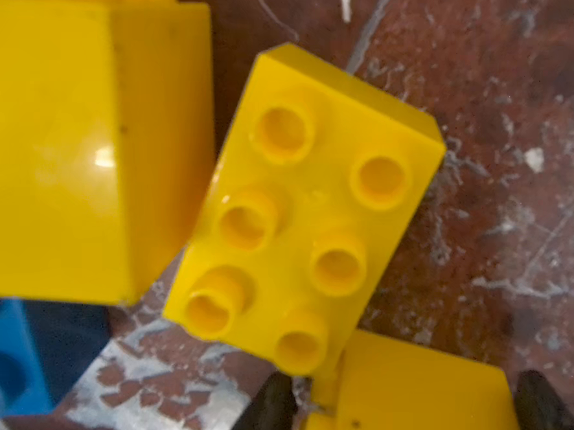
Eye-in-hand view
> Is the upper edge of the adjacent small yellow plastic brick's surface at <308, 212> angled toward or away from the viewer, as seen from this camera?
Toward
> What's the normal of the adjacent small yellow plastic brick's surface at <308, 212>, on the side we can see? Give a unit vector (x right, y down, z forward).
[-0.23, 0.42, -0.88]
